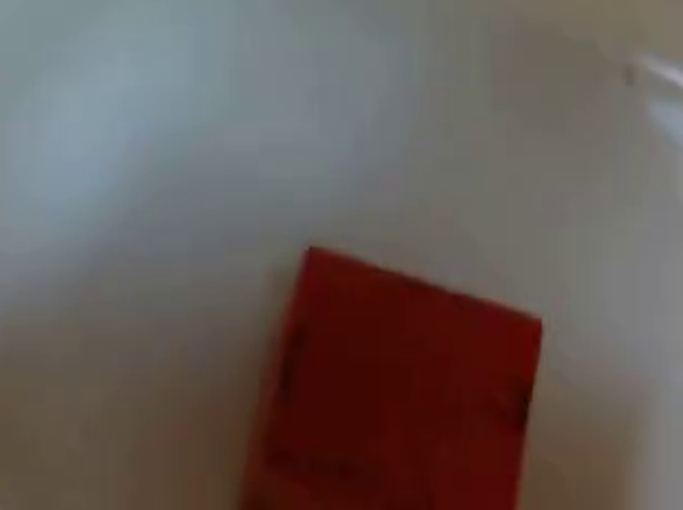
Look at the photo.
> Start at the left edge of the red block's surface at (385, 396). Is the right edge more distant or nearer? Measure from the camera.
More distant.
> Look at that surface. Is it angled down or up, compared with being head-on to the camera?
Up.
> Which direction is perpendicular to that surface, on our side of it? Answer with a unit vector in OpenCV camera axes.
x=0.16, y=-0.41, z=-0.90
